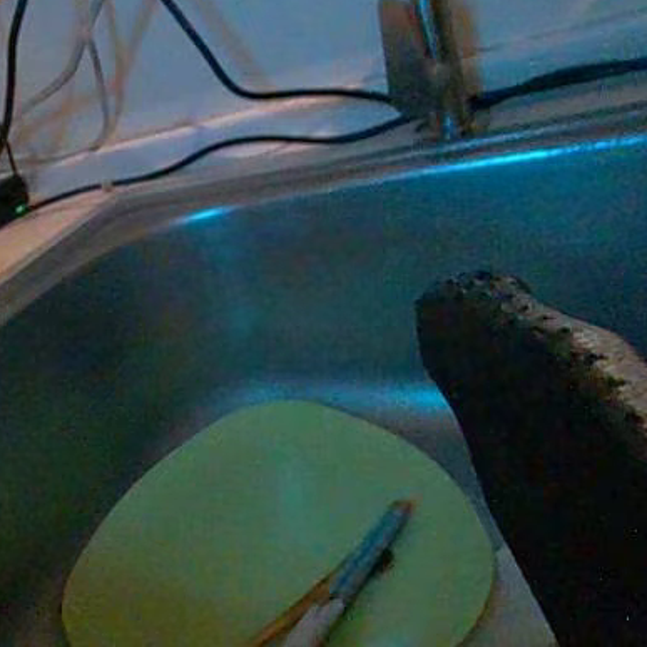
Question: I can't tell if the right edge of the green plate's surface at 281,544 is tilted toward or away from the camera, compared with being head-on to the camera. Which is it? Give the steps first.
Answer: Normal (right, down, forward): [-0.26, -0.78, -0.56]
Result: Toward the camera

